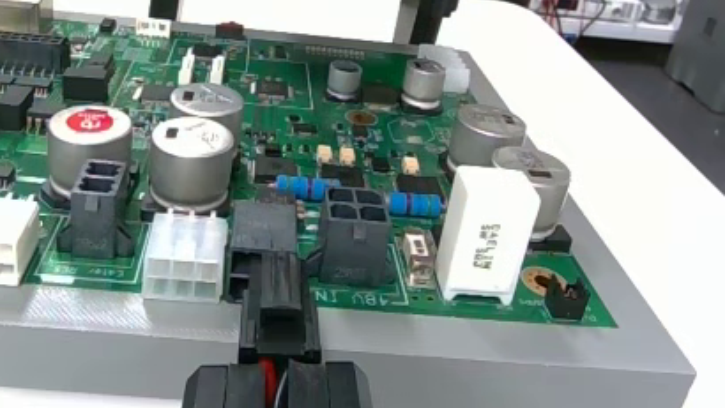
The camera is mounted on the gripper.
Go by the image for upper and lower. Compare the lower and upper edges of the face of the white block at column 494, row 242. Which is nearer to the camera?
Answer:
upper
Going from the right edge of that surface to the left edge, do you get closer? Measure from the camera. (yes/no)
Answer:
yes
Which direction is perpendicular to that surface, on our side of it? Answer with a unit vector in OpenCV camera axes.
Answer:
[0.07, 0.47, -0.88]
